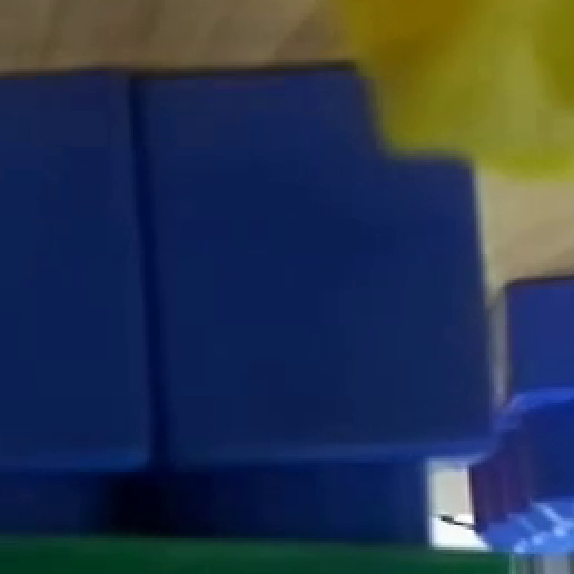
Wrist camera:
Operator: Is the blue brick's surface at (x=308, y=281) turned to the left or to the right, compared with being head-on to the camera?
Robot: Right.
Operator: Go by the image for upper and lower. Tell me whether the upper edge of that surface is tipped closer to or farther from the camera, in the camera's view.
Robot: Farther.
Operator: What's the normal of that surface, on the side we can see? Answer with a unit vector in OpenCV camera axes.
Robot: [0.15, -0.23, -0.96]
